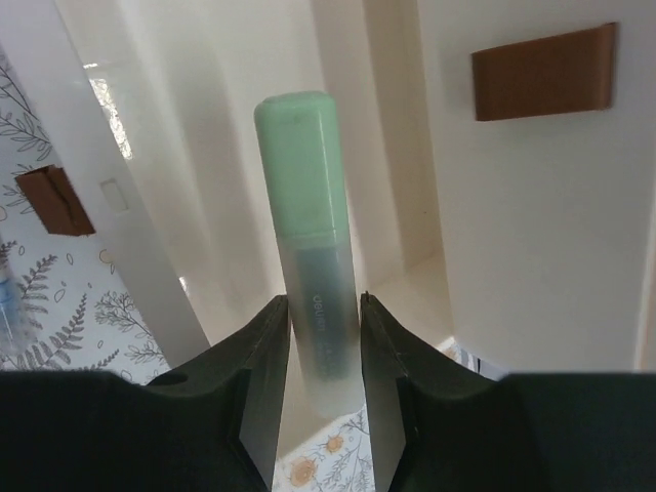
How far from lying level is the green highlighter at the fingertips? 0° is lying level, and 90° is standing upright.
3°
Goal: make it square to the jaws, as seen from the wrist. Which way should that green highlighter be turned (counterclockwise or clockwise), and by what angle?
Turn it CW by 7°
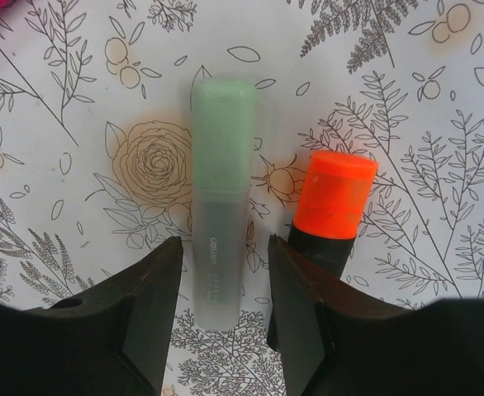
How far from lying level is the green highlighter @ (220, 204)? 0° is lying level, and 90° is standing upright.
4°
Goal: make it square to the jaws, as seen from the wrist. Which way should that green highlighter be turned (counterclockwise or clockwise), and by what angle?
Turn it CCW by 1°
